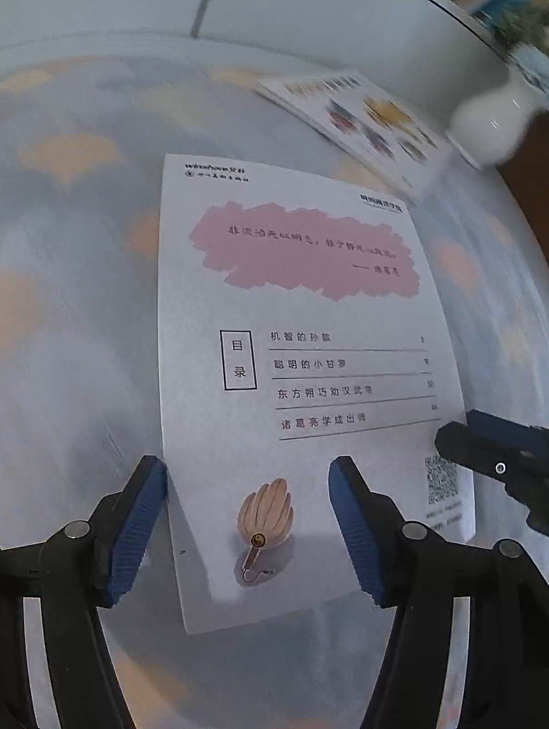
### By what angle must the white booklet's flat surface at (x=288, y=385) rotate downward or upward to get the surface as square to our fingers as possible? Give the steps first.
Normal (right, down, forward): x=0.38, y=-0.29, z=-0.88
Fingers: x=-0.09, y=-0.24, z=0.97
Result: Turn it 31° down

